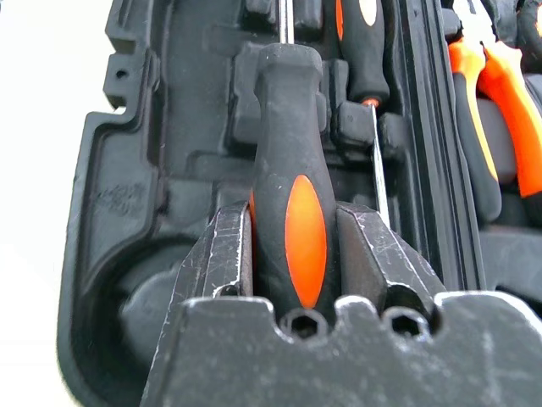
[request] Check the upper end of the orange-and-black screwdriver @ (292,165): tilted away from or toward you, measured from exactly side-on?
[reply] Away from me
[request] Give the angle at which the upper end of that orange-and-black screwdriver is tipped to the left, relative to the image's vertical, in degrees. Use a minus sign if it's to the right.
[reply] 3
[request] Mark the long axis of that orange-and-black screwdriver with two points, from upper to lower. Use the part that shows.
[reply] (283,0) and (299,317)
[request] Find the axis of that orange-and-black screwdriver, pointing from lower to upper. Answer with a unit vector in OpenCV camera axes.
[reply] (-0.03, -0.94, 0.34)
